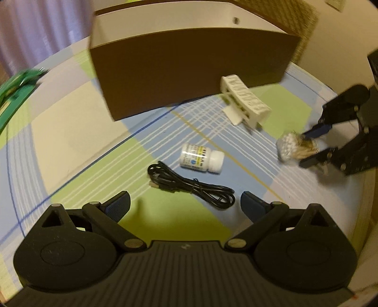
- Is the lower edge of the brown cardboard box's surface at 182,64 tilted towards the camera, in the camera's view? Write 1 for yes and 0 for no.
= 0
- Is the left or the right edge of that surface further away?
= The right edge.
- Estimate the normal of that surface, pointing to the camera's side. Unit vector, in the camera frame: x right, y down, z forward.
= (0.39, 0.82, -0.42)
